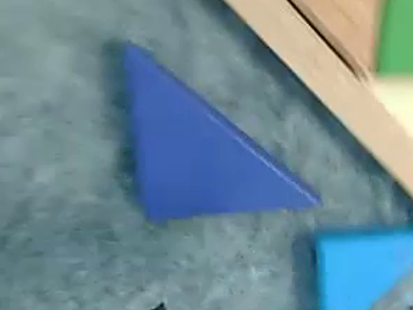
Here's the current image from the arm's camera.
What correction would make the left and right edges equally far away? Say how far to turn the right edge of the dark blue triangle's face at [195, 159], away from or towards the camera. turn it away from the camera by 3°
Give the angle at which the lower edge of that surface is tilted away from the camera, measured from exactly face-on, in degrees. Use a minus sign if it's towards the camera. 18
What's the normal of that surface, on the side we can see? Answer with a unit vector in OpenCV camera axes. x=-0.04, y=0.31, z=-0.95
